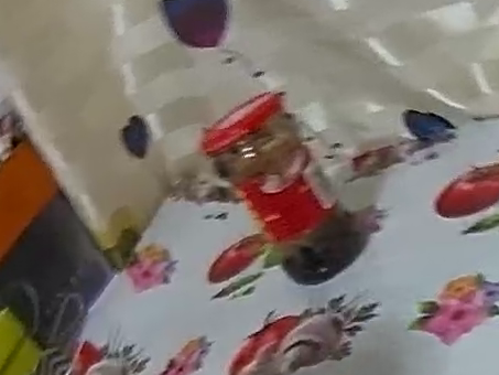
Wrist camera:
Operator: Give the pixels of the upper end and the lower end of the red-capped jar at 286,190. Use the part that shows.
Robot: 235,108 and 339,272
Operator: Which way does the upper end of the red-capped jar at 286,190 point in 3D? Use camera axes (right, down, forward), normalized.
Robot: x=-0.55, y=-0.79, z=-0.28
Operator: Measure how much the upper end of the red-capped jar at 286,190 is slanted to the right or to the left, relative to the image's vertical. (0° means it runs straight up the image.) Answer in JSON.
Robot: {"direction": "left", "degrees": 33}
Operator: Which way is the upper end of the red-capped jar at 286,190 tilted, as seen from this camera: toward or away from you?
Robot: toward
